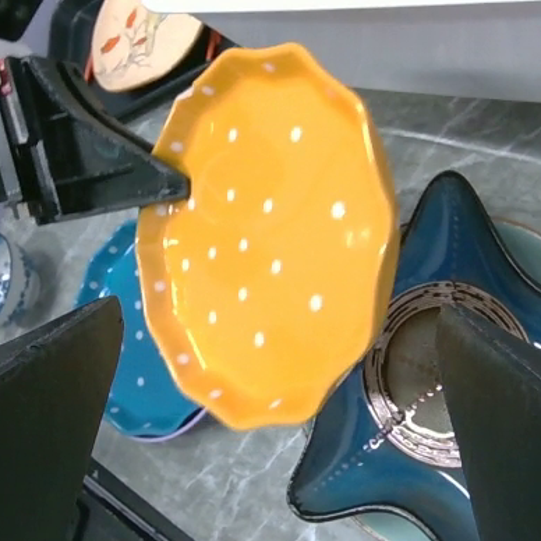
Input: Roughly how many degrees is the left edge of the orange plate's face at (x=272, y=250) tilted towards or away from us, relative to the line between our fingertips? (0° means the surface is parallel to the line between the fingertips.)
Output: away by 44 degrees
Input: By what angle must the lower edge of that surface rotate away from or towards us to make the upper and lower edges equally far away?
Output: turn it away from us by 2 degrees
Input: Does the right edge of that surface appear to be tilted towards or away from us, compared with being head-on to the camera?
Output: towards
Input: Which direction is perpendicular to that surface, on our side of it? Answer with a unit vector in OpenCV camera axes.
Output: [-0.73, 0.00, -0.68]
